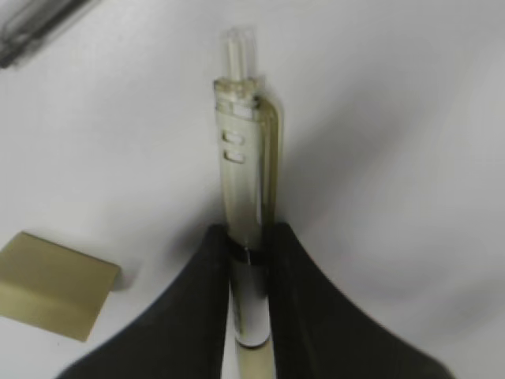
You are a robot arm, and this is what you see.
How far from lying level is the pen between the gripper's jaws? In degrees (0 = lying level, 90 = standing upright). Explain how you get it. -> Ends: upper column 240, row 29; lower column 254, row 346
Axis, lower to upper (right, down, forward): [-0.03, -0.90, -0.43]
Up: [0.00, 0.49, -0.87]
Result: 3°
